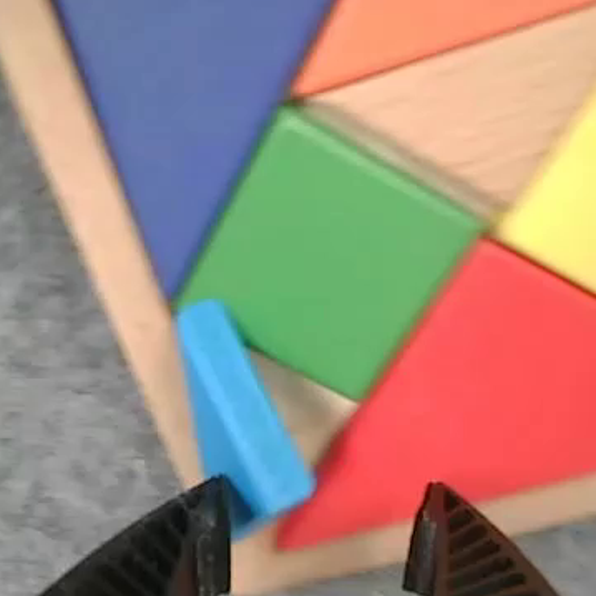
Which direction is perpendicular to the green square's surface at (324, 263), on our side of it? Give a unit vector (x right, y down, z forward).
x=0.03, y=0.34, z=-0.94

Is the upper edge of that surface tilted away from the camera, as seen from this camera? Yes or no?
No.

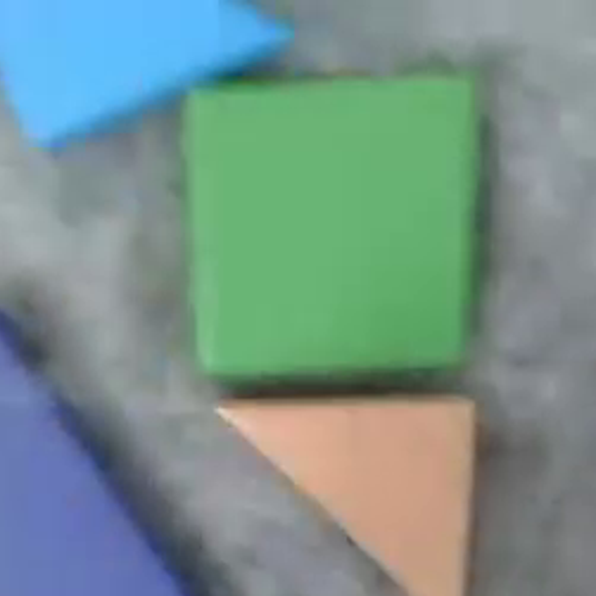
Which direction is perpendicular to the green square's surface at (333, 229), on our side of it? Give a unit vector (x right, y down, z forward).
x=0.06, y=0.11, z=-0.99

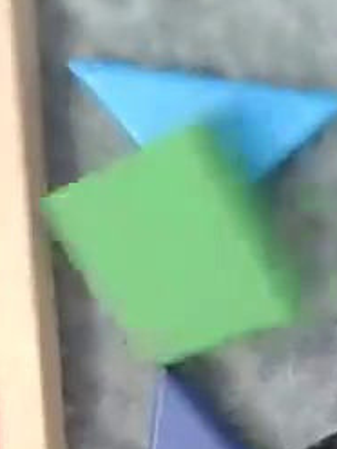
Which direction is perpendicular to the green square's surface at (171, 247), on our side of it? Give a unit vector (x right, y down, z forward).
x=-0.39, y=0.40, z=-0.83

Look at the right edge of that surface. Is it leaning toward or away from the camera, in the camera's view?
Toward.

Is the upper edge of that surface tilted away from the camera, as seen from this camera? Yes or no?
No.

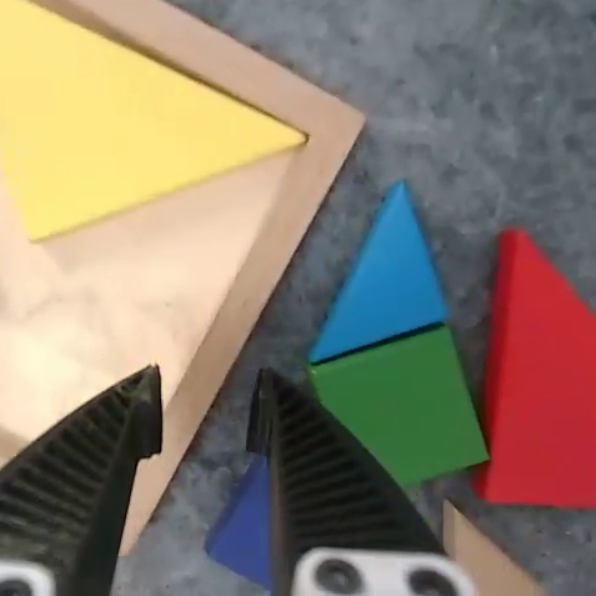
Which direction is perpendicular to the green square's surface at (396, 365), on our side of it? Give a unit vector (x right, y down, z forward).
x=0.13, y=0.16, z=-0.98

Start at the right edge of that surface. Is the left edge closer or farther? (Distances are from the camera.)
Closer.

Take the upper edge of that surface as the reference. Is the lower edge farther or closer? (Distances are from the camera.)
Farther.

